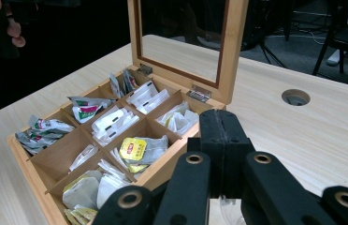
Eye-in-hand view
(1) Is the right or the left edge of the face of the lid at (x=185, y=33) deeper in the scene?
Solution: Left.
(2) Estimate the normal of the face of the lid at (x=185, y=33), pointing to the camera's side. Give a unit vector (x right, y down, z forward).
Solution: x=-0.69, y=0.29, z=-0.67
